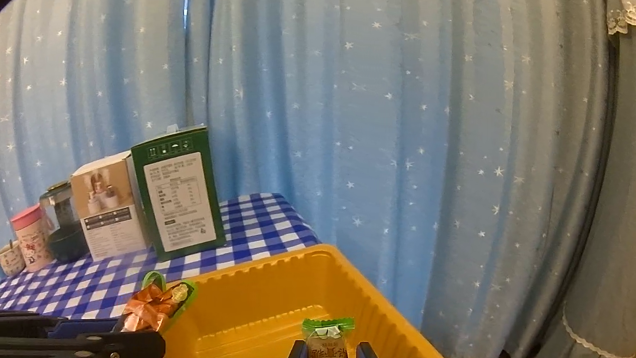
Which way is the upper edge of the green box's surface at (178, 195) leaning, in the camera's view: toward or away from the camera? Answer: Toward
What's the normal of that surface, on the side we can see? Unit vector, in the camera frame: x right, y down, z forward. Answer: x=0.35, y=0.21, z=-0.91
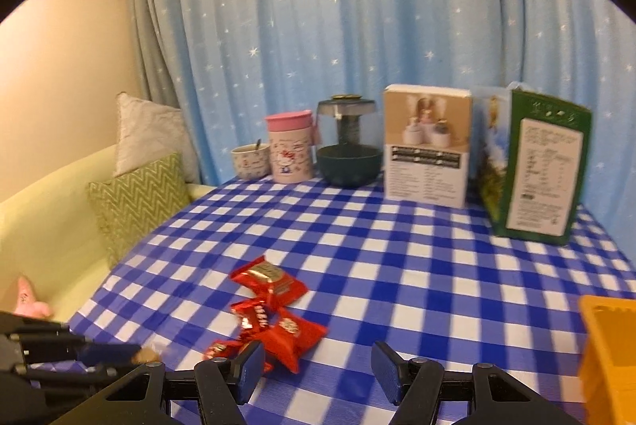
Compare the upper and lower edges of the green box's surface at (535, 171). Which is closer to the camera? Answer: Upper
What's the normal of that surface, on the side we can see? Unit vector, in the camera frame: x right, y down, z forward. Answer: x=-0.31, y=0.42, z=-0.85
